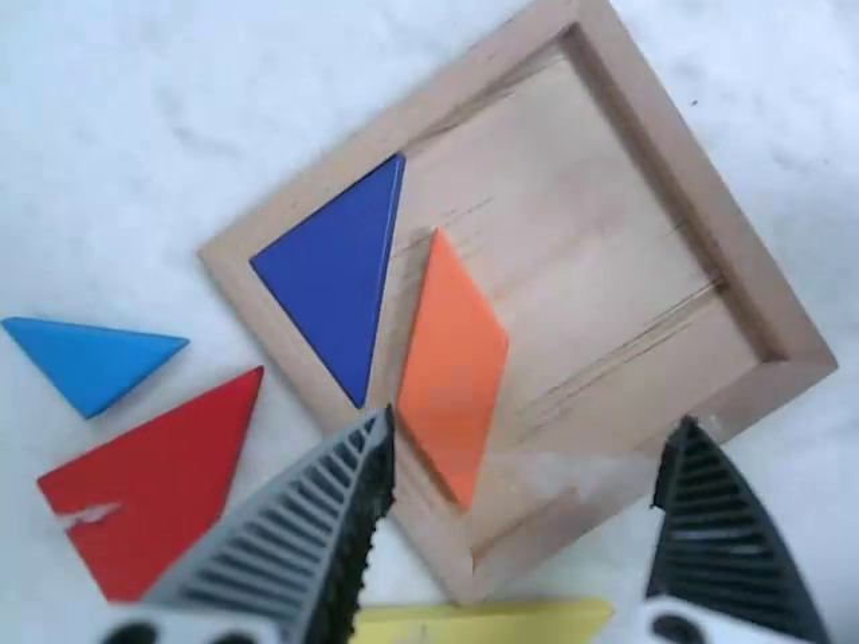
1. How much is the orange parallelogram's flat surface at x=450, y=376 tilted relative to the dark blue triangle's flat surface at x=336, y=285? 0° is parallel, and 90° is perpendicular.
3°
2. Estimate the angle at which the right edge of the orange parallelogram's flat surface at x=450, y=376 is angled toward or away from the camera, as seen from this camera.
away from the camera by 4°
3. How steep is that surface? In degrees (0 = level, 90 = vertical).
4°
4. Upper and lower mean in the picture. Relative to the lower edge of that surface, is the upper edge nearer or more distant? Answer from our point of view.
nearer
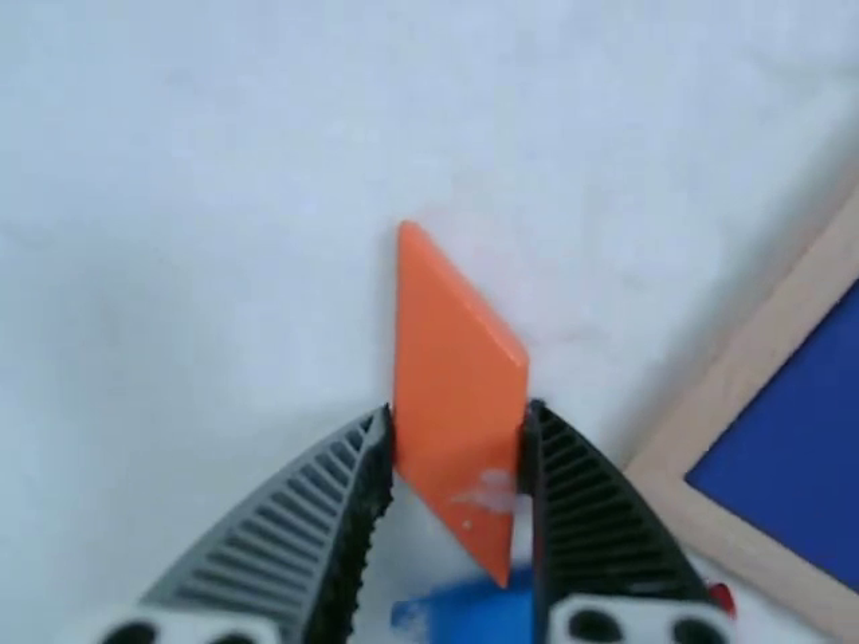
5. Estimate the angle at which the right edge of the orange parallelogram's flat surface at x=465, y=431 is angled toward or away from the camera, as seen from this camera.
toward the camera by 11°
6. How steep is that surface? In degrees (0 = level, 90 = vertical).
6°
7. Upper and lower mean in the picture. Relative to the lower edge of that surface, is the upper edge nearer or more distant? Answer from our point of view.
nearer
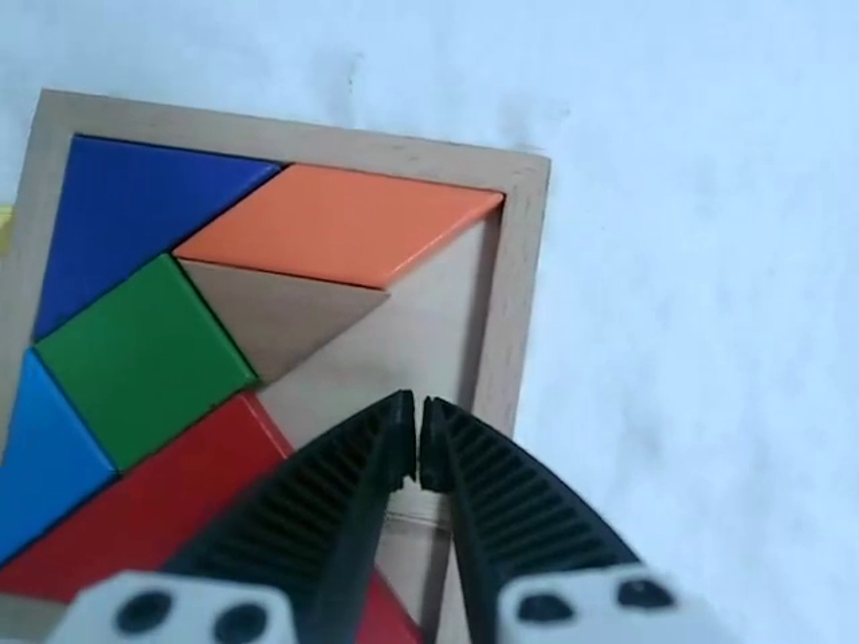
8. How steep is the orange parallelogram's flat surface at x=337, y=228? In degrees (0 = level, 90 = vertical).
1°
